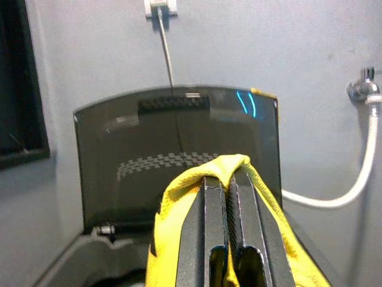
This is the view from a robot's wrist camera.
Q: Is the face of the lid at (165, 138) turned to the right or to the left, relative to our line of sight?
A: left
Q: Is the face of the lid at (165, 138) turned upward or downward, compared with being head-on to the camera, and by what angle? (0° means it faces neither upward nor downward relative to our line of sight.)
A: 4° down
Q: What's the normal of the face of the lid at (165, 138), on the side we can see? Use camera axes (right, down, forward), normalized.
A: [-0.11, 0.10, -0.99]
